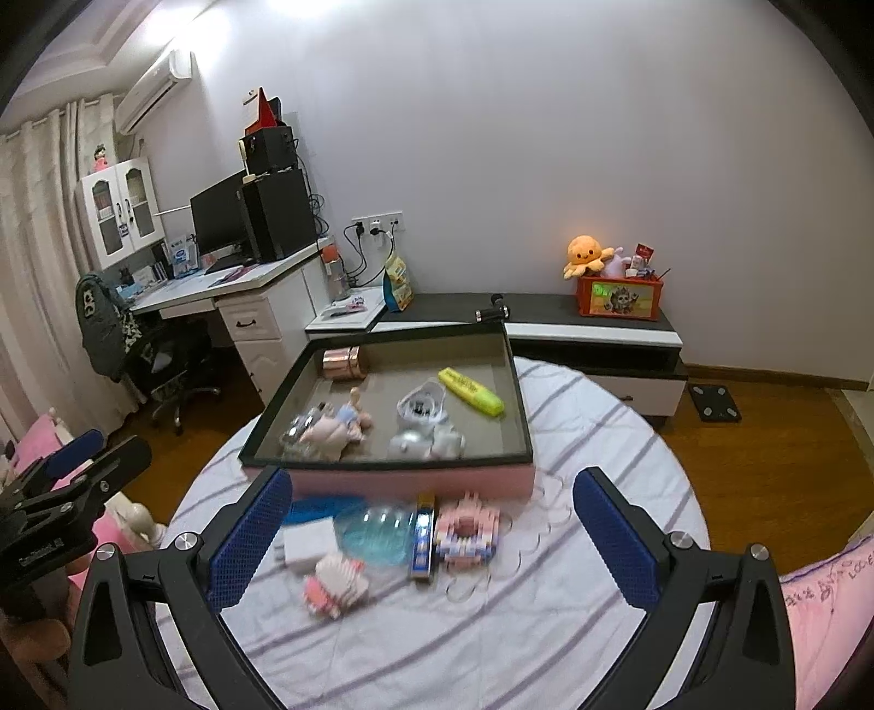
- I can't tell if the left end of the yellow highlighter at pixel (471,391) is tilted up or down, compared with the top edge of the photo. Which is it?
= Up.
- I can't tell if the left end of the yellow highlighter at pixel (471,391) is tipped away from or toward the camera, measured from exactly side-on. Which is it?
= Away from the camera.
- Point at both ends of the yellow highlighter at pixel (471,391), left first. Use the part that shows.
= (439,370) and (502,412)
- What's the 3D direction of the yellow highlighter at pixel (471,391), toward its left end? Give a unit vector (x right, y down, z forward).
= (-0.57, -0.35, 0.74)
